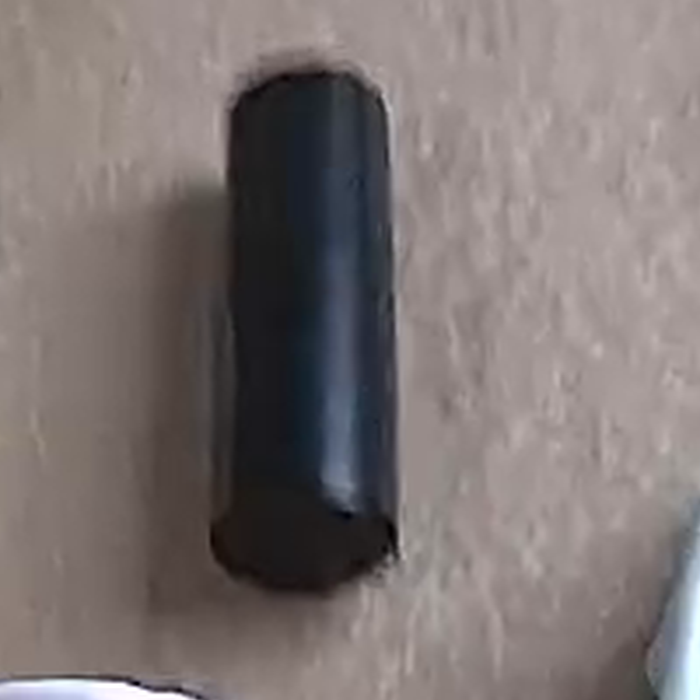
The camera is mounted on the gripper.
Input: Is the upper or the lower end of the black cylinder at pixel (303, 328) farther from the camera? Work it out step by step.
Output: Ends: lower (309, 593); upper (295, 64)
Axis, upper to lower (right, down, forward): x=0.03, y=0.82, z=-0.56
Result: the upper end
